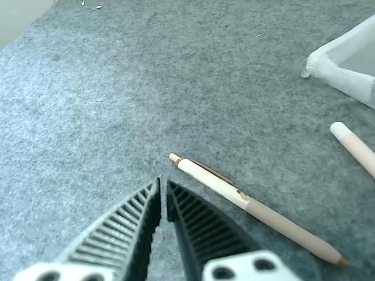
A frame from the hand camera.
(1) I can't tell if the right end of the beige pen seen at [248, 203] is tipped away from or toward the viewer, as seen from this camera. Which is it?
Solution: toward the viewer
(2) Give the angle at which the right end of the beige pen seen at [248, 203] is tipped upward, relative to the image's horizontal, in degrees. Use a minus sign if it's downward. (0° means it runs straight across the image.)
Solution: -32
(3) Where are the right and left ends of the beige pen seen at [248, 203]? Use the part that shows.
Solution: [346, 265] and [170, 153]
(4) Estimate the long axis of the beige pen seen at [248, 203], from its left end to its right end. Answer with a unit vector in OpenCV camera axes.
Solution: [0.75, 0.43, -0.50]
